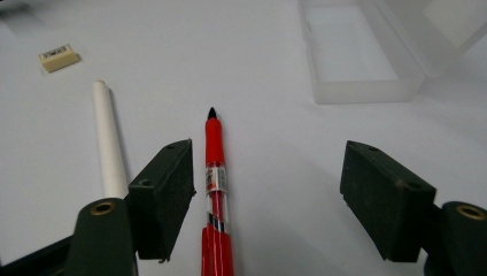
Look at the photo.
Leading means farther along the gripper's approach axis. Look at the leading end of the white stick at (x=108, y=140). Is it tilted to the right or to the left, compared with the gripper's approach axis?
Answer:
Left
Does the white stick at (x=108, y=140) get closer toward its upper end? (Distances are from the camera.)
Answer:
Nope
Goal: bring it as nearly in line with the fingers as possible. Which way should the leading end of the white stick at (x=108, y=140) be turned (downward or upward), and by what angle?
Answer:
Turn it 27° down
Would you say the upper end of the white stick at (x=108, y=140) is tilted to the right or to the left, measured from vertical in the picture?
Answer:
Left
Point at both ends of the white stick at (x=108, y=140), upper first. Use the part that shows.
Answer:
(x=99, y=81) and (x=117, y=199)
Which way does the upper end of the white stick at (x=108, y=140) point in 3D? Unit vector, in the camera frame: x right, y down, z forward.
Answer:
[-0.44, -0.64, 0.63]
